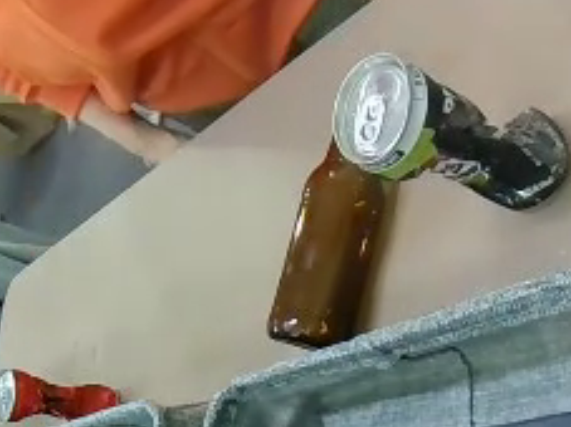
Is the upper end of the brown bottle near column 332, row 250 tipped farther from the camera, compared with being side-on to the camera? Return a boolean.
True
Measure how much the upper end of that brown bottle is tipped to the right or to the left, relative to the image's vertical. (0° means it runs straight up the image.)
16 degrees to the right.
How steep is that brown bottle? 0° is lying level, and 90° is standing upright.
2 degrees.
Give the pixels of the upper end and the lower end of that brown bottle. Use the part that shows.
column 359, row 153 and column 303, row 348
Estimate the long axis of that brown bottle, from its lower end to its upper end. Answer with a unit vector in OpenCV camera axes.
(0.28, -0.94, 0.20)
